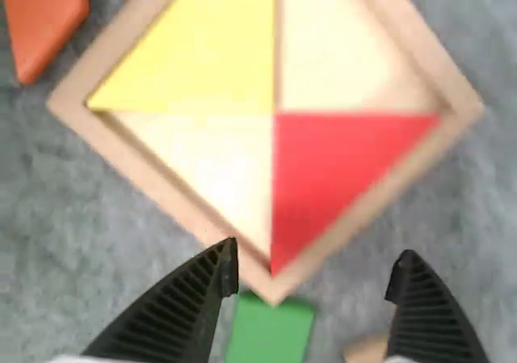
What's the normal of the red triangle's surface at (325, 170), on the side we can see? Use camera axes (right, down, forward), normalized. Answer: x=0.05, y=0.23, z=-0.97
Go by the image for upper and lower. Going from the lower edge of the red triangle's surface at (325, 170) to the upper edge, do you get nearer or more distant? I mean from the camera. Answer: nearer
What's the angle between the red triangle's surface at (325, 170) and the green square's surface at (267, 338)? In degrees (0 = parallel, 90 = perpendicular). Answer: 1°
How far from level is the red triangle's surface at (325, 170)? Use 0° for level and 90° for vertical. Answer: 1°
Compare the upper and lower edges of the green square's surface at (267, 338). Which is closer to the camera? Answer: upper
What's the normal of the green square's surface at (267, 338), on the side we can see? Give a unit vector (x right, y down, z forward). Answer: x=0.06, y=0.22, z=-0.97
